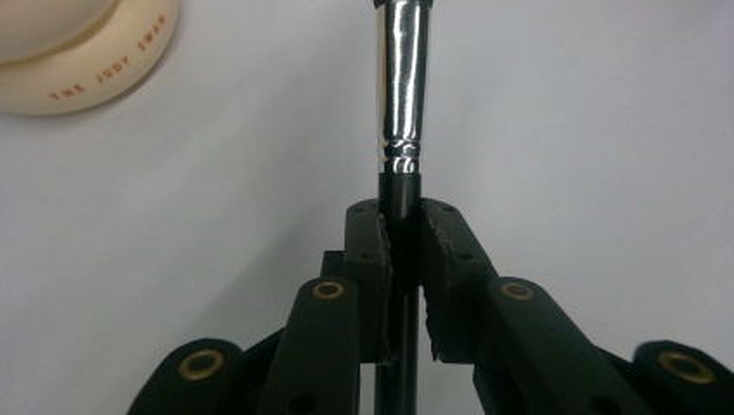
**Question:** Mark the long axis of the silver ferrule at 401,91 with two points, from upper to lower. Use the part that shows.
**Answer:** 404,0 and 398,172

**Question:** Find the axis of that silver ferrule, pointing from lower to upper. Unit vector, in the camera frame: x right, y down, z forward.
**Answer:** x=0.03, y=-0.99, z=-0.10

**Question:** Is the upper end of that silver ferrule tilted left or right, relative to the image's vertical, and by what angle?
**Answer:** 2° right

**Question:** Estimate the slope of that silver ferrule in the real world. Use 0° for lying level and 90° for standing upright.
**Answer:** 19°

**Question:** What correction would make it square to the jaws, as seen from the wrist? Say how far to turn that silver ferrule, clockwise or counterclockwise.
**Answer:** turn it 2° counterclockwise

